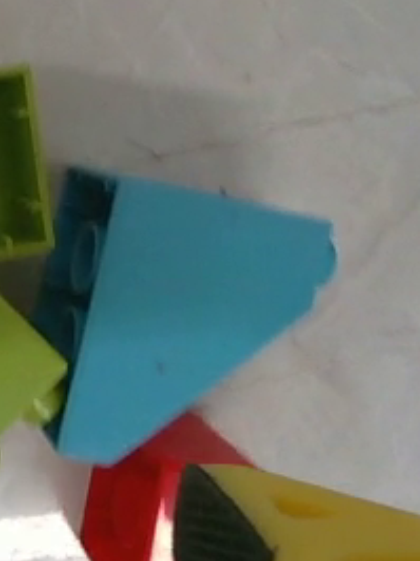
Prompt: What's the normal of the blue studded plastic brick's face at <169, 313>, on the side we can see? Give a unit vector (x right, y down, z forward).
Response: [0.42, 0.21, -0.88]

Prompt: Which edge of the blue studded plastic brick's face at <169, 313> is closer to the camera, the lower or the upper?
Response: Upper.

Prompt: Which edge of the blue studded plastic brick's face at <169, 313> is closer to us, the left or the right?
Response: Left.

